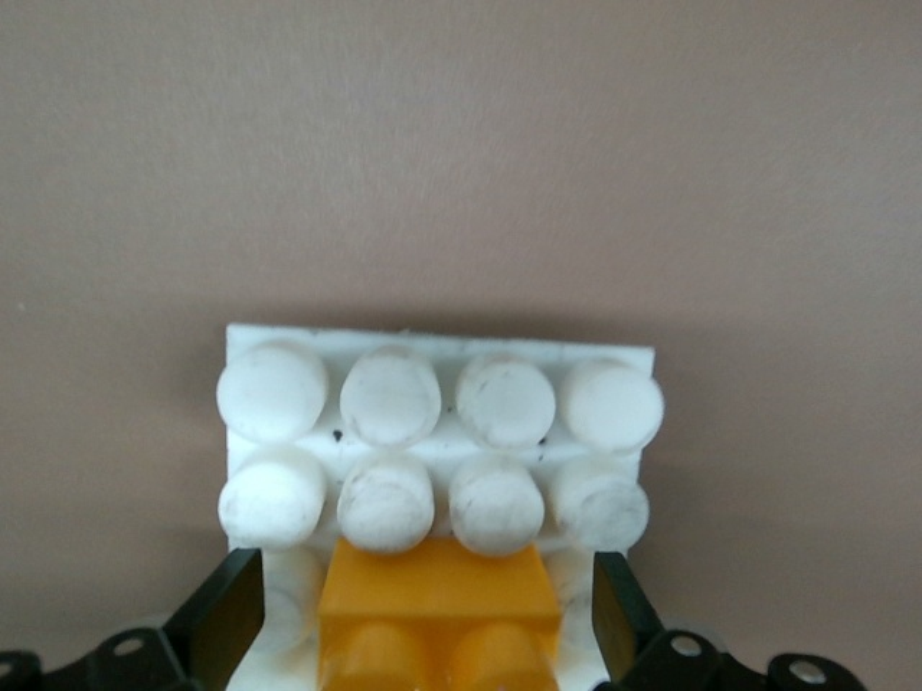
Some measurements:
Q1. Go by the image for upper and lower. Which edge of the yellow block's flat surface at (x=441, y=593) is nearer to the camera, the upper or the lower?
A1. lower

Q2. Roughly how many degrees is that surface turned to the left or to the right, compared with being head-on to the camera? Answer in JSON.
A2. {"direction": "right", "degrees": 6}

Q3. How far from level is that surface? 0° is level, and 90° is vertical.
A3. 85°

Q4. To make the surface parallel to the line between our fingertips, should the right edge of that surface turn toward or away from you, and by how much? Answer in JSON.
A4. {"turn": "toward", "degrees": 6}

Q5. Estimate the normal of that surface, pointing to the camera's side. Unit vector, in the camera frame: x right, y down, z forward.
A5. [0.08, -0.96, -0.26]

